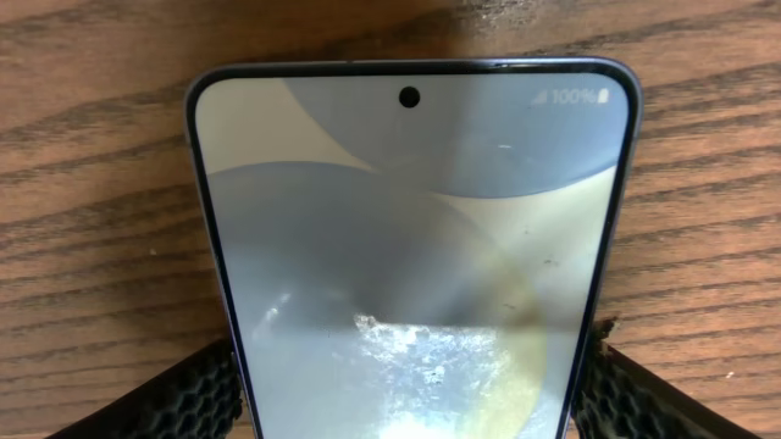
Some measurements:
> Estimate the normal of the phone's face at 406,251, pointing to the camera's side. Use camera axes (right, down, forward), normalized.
(-0.01, 0.41, -0.91)
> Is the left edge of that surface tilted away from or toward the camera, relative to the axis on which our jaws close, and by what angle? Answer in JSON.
{"direction": "none", "degrees": 0}
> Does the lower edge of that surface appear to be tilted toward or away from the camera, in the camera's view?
away
